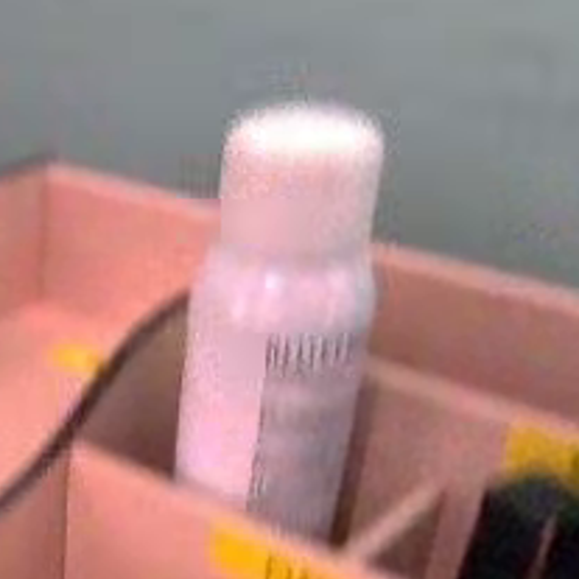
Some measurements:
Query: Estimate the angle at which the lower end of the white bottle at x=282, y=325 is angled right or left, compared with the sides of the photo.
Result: Left by 10 degrees
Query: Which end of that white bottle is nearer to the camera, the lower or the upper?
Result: Upper
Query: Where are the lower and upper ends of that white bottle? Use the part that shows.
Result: x=248, y=528 and x=319, y=105
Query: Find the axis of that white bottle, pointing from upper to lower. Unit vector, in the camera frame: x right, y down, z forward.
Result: [-0.13, 0.96, 0.26]
